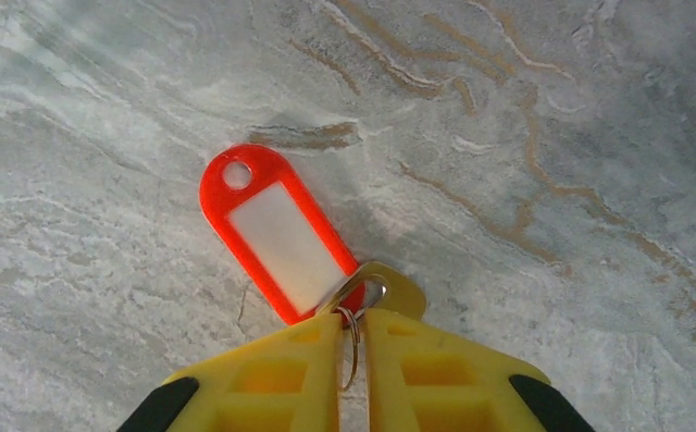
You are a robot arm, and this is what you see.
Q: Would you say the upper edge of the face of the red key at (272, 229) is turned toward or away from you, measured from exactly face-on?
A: Toward me.
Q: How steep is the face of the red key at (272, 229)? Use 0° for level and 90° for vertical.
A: 0 degrees.
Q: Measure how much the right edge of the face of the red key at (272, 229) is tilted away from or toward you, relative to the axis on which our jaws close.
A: 1 degree toward me.
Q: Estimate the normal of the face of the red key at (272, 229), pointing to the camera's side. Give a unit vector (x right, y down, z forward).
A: x=-0.03, y=0.30, z=-0.95
